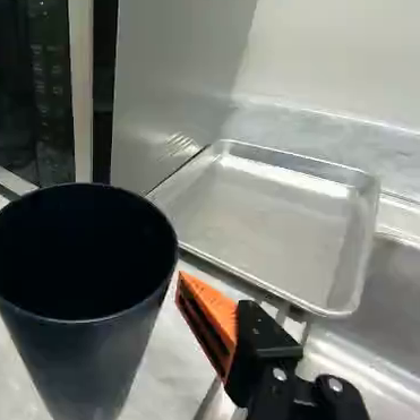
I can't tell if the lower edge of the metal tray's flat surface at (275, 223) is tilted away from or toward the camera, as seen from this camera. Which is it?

Toward the camera

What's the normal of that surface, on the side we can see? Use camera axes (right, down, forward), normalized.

(0.21, -0.81, -0.55)

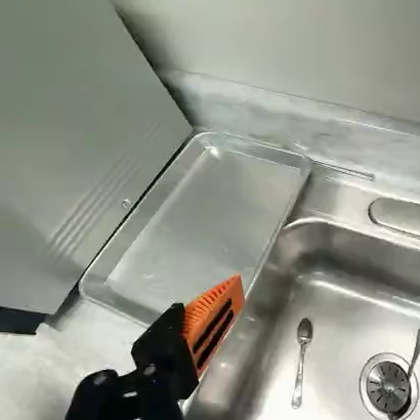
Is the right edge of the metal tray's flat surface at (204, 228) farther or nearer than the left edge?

Nearer

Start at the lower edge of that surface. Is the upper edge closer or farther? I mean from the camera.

Farther

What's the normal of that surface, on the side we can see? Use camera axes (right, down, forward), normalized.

(-0.44, -0.50, -0.75)

